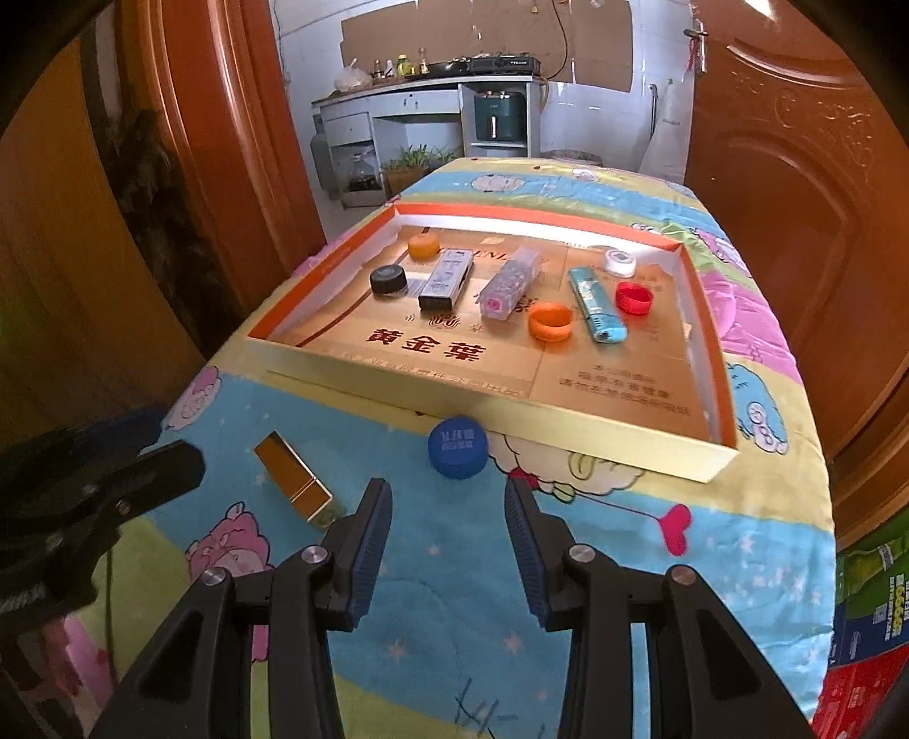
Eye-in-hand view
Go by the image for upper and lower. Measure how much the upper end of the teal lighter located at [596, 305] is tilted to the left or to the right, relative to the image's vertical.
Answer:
left by 26°
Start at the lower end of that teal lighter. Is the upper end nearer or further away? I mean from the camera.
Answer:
further away
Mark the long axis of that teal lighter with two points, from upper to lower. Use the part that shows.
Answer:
[576, 266] and [614, 345]
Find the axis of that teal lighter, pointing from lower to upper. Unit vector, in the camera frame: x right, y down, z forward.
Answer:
x=0.01, y=-0.72, z=0.69
